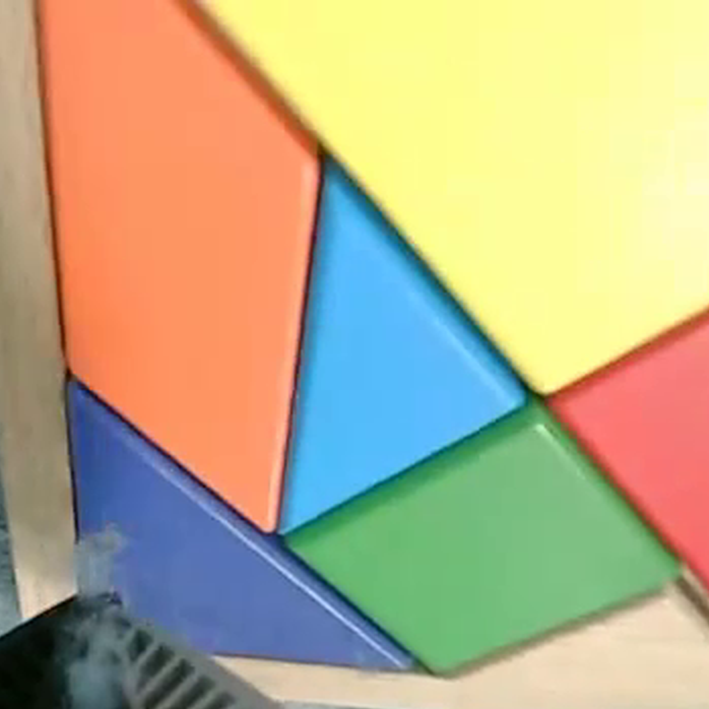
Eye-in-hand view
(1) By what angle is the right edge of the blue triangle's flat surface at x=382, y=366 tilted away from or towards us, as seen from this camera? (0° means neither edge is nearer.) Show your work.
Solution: Normal (right, down, forward): x=0.04, y=0.55, z=-0.83
Result: away by 5 deg
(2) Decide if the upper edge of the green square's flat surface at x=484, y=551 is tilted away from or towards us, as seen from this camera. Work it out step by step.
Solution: Normal (right, down, forward): x=0.07, y=0.57, z=-0.82
Result: towards
